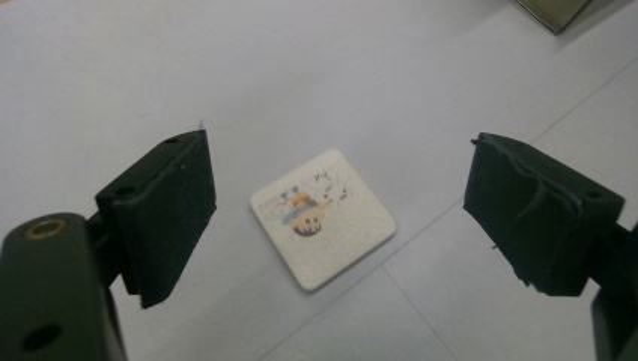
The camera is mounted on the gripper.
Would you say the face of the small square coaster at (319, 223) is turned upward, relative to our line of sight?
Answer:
Yes
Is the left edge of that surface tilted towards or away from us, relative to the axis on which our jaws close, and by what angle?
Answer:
Towards by 1 degree
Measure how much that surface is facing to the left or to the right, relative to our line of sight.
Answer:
Right by 1 degree
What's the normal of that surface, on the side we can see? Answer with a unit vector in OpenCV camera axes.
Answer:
x=0.01, y=-0.40, z=-0.92
